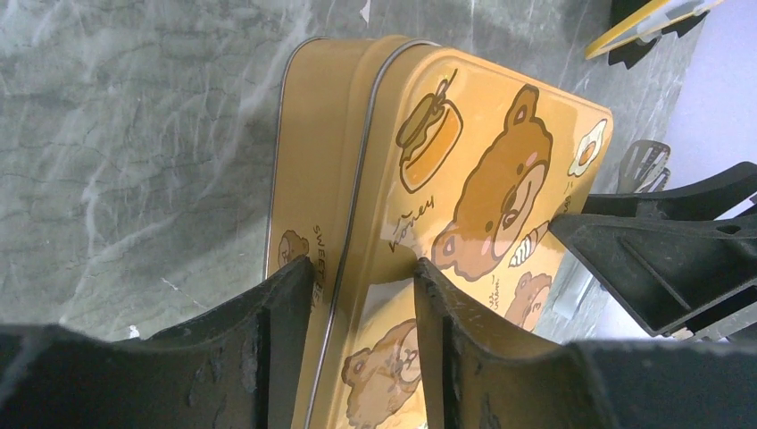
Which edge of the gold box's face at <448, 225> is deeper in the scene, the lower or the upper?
Lower
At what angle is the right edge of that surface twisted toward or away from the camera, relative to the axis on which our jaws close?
41° away
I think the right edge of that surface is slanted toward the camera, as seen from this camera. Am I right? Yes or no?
No
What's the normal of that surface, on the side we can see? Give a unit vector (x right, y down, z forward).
[0.66, 0.37, -0.66]
